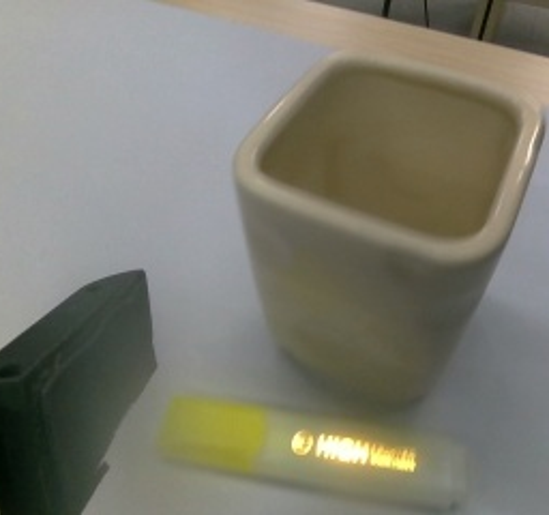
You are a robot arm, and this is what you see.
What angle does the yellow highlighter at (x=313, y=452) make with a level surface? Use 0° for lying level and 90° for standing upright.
8 degrees
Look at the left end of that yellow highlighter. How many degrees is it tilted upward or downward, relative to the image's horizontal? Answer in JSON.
{"direction": "up", "degrees": 11}
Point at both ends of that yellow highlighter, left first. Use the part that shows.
(x=163, y=422) and (x=468, y=481)
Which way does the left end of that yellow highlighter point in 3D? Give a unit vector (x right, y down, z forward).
(-0.98, -0.19, 0.08)
